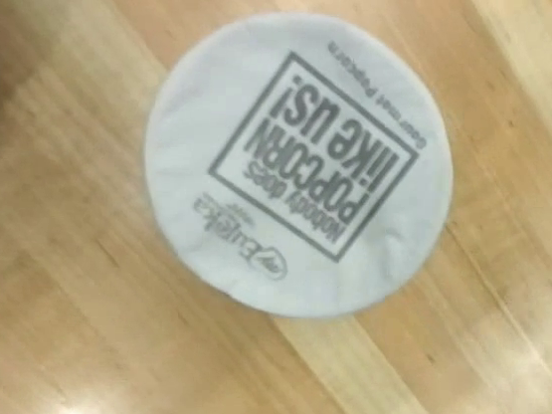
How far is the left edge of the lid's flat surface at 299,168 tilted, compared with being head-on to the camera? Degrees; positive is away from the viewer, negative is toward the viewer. 0
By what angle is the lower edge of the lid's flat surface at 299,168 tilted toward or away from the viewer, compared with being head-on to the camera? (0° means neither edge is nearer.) away by 3°
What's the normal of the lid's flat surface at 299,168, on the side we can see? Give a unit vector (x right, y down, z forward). [-0.02, 0.10, -0.99]
